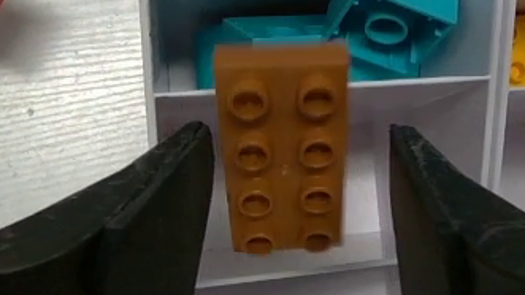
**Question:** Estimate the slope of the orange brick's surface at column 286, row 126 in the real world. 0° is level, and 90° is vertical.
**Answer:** 44°

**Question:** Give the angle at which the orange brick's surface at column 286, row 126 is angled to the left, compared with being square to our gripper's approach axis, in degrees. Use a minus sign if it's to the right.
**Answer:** -1

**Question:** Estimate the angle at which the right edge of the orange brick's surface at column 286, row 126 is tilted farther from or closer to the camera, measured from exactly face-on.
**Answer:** 3° closer

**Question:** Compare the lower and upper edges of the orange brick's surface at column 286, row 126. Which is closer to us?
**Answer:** upper

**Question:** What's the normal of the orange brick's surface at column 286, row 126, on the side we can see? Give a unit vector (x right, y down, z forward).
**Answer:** [-0.07, 0.62, -0.78]

